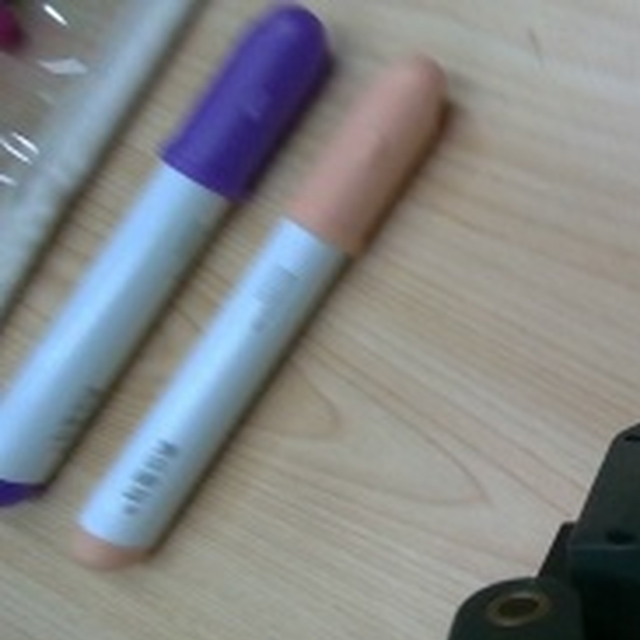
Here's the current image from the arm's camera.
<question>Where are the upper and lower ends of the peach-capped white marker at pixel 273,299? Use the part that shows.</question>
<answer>434,63 and 93,566</answer>
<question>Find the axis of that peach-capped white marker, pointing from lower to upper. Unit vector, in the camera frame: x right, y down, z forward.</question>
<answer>[0.52, -0.85, -0.13]</answer>
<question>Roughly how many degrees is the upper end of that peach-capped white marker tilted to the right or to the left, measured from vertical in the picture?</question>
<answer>34 degrees right.</answer>
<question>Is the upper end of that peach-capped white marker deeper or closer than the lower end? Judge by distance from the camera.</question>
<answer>Closer.</answer>
